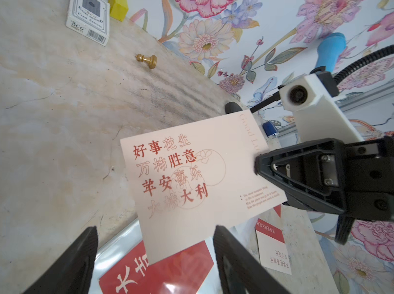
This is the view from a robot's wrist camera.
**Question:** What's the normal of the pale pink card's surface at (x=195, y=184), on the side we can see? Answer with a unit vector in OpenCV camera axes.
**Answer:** (0.39, -0.29, -0.88)

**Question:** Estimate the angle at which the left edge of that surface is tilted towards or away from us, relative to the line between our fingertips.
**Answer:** 10 degrees towards

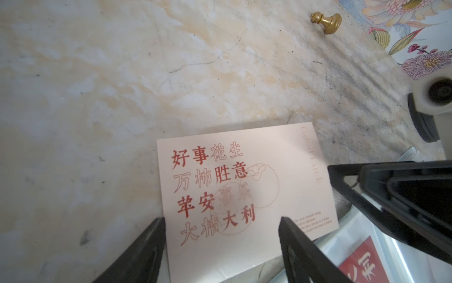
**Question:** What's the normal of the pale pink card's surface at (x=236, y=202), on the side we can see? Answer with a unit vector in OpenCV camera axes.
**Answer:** (0.36, -0.19, -0.91)

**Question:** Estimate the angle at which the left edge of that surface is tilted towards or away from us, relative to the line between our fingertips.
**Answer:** 20 degrees towards

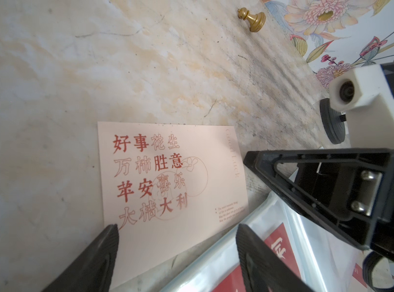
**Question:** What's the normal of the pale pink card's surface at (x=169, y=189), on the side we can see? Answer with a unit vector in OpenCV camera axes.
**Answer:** (0.65, -0.18, -0.74)

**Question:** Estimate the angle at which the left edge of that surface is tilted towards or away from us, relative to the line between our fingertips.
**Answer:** 34 degrees towards

